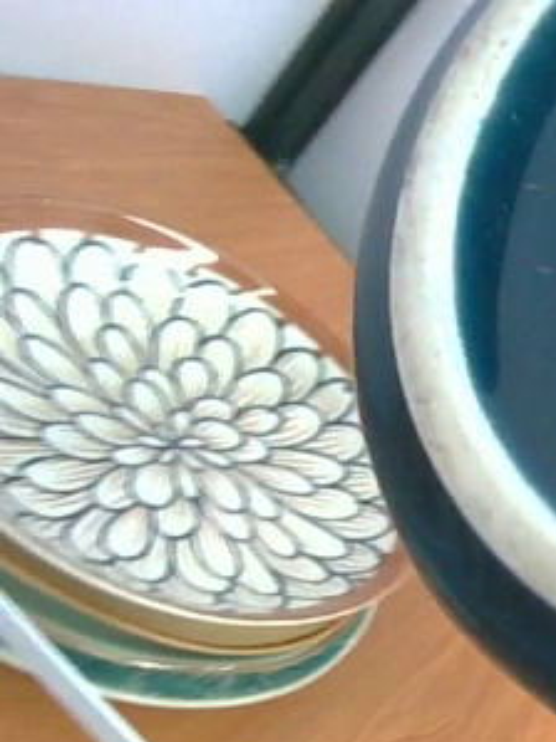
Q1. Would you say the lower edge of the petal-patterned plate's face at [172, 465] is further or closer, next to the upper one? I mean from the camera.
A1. Closer

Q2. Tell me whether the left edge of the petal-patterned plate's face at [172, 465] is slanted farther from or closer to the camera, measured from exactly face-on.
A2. Closer

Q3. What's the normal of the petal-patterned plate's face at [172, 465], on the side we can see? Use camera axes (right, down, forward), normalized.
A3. (0.50, -0.62, -0.61)

